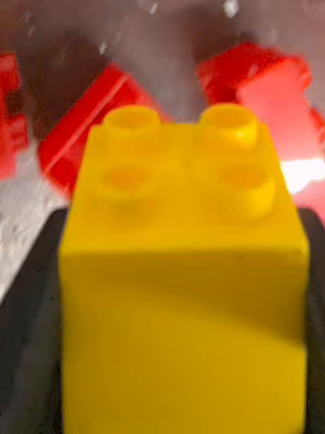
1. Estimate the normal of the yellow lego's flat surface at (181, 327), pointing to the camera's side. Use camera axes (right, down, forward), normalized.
x=0.03, y=0.52, z=-0.86
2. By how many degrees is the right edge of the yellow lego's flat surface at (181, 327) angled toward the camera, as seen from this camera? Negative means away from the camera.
-4
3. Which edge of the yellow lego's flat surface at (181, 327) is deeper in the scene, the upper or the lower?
The lower edge
